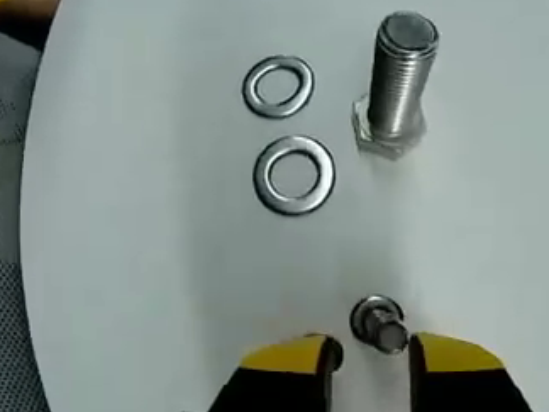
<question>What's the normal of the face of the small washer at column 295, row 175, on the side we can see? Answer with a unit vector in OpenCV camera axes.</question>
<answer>[-0.21, -0.24, -0.95]</answer>
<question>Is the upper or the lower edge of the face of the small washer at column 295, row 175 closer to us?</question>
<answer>Lower</answer>
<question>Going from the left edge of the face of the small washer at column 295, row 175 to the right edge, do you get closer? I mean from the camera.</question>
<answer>Yes</answer>
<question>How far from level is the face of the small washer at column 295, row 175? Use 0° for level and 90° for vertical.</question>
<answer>0 deg</answer>
